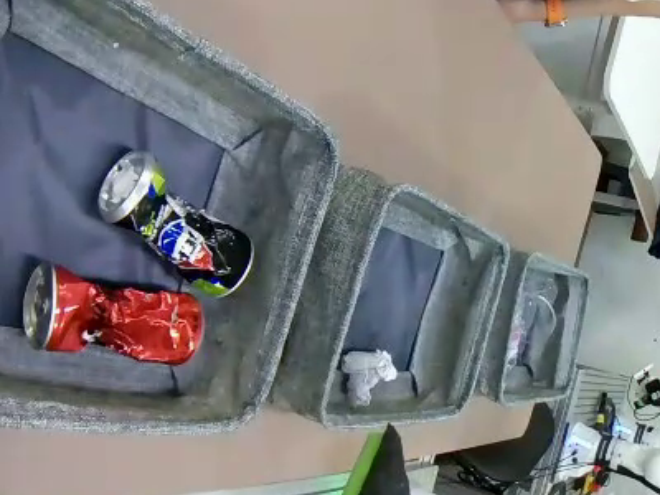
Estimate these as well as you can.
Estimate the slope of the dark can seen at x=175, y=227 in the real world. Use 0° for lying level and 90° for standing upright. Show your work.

Ends: left x=110, y=170; right x=242, y=282
Axis, right to left (right, down, forward): x=-0.63, y=-0.58, z=-0.52
Up: x=0.72, y=0.18, z=-0.66
Result: 12 deg

